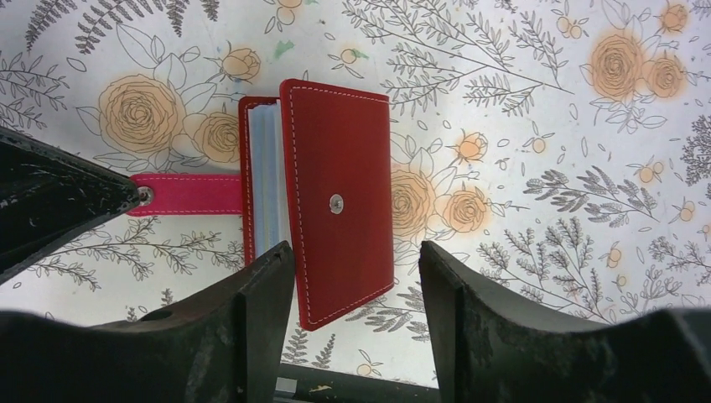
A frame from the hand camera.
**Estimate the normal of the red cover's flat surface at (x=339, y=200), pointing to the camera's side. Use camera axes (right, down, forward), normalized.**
[0.70, 0.00, -0.71]

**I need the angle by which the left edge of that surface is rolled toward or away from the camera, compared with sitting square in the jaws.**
Toward the camera by 46 degrees.

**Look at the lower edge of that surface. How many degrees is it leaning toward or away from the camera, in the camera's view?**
0 degrees.

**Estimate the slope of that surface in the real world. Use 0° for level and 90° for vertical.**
34 degrees.

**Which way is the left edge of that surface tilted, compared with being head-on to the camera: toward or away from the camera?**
Toward the camera.

